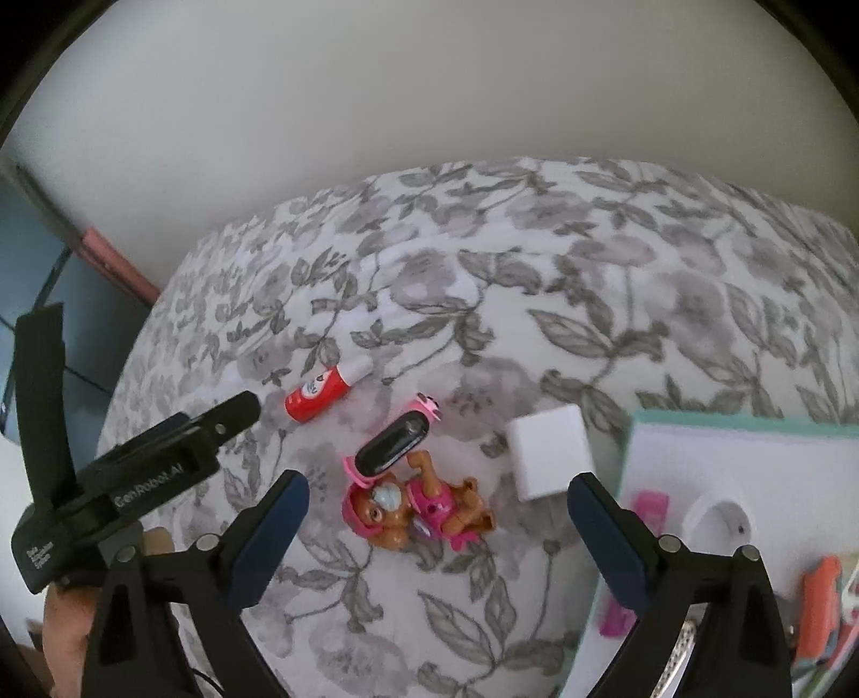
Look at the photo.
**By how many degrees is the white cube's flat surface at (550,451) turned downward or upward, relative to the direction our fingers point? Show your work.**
Normal (right, down, forward): x=-0.31, y=-0.47, z=-0.82
Fingers: x=0.02, y=-0.17, z=0.99
Result: 39° up

